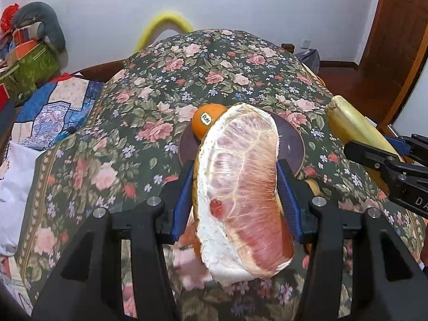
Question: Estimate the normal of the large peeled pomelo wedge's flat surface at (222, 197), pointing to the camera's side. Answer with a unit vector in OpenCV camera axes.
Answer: (0.23, -0.38, -0.90)

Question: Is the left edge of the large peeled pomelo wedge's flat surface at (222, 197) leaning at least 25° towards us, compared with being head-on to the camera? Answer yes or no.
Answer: No

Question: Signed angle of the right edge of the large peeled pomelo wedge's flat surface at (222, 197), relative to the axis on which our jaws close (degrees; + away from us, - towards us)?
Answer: 19

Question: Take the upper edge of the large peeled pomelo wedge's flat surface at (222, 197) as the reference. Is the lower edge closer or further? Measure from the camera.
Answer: Closer

